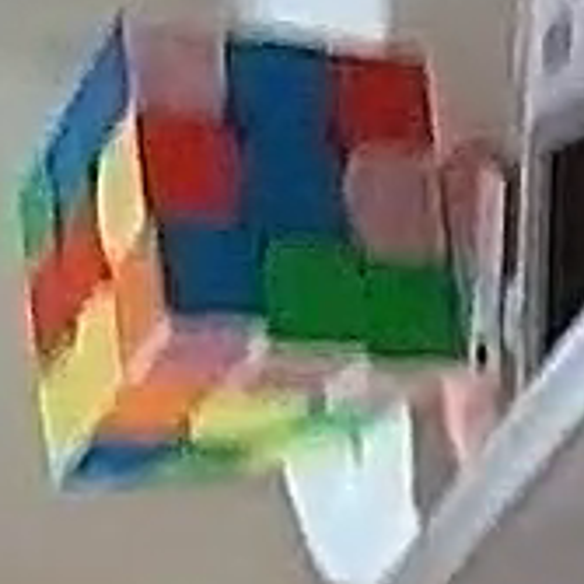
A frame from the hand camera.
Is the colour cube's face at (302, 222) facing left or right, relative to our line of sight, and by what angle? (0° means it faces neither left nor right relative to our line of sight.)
28° right
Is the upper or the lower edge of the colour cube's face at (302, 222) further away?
upper
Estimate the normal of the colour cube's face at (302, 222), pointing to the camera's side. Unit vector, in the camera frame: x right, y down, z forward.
x=0.43, y=-0.40, z=-0.81
